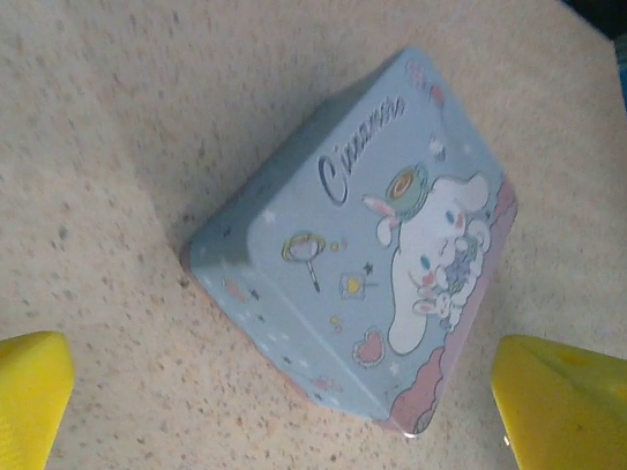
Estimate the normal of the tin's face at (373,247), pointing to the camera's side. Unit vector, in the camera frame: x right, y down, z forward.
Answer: x=0.61, y=-0.13, z=-0.78
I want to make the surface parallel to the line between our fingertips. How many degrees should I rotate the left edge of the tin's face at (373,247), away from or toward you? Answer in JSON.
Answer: {"turn": "away", "degrees": 34}
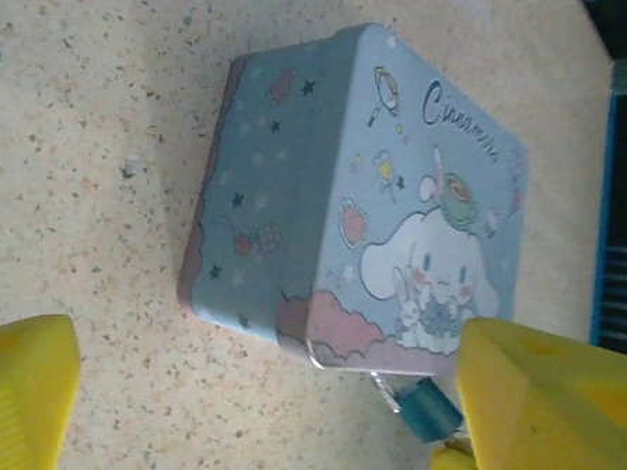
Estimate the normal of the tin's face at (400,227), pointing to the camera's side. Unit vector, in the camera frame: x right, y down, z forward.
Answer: x=0.76, y=0.09, z=-0.64
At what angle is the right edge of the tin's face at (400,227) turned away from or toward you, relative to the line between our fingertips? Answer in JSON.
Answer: {"direction": "away", "degrees": 45}
